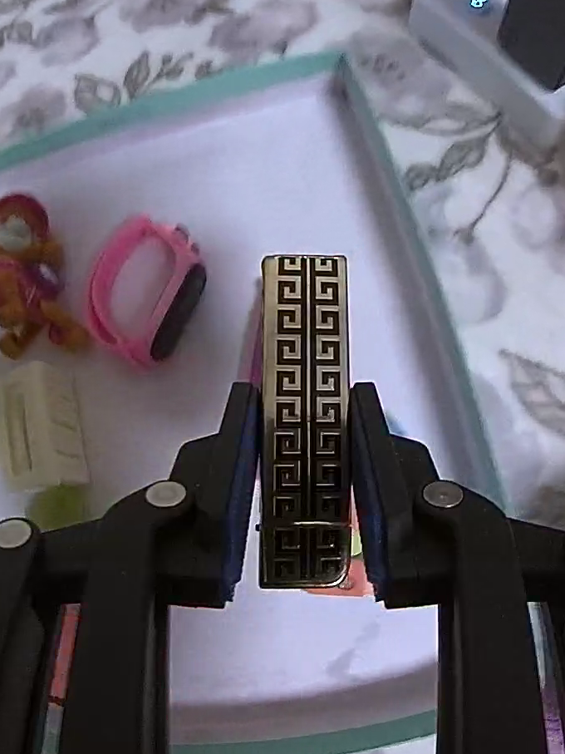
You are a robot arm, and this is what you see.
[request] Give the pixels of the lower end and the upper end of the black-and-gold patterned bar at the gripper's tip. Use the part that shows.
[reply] (309, 590) and (303, 253)
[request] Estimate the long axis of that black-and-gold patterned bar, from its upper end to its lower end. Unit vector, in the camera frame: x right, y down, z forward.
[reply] (0.01, 1.00, -0.09)
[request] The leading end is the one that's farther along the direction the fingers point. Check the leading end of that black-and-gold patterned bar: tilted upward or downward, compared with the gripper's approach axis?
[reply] up
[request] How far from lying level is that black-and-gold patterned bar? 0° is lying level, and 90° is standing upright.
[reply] 5 degrees
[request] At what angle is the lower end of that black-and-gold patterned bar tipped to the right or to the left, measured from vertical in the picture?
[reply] right by 1 degree
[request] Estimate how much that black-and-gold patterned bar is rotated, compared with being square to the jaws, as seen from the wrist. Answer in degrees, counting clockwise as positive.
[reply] -1
